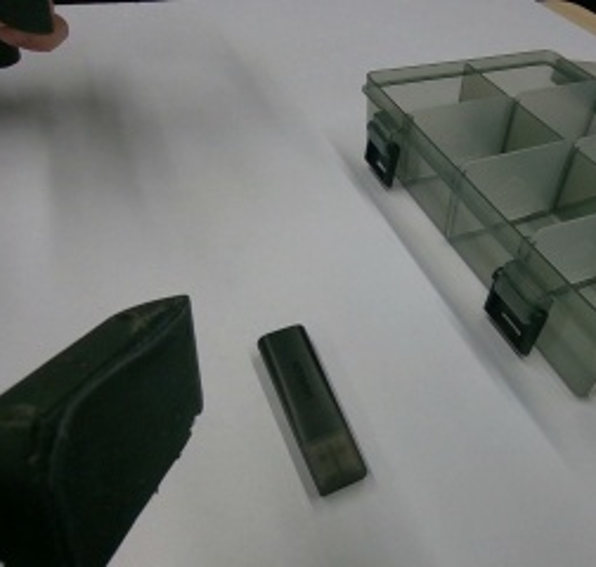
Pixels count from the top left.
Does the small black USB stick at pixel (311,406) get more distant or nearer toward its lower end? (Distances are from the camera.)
nearer

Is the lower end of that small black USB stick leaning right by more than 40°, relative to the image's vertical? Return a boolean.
false

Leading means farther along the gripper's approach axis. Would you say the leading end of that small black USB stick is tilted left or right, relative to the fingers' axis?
left

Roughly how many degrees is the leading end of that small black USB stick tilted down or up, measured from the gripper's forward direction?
up by 32°

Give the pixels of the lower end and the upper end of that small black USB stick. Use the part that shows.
(346,486) and (278,330)

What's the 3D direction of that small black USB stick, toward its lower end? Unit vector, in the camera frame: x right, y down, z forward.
[0.33, 0.69, -0.65]

